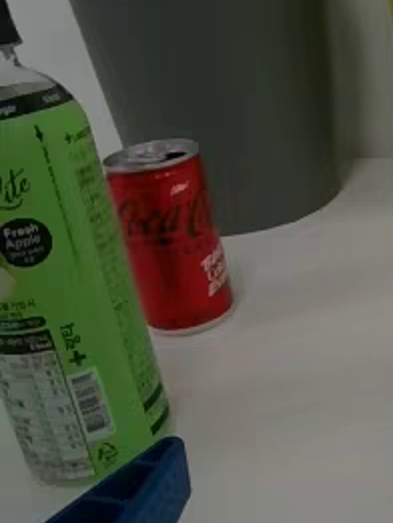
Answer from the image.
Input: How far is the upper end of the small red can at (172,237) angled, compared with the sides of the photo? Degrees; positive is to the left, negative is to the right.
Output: 15
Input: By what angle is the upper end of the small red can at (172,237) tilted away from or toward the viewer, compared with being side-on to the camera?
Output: Toward by 20°.
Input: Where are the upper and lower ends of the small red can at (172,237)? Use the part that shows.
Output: (148,142) and (197,330)
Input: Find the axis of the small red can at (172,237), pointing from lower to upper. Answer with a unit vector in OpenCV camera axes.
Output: (-0.22, -0.90, -0.37)
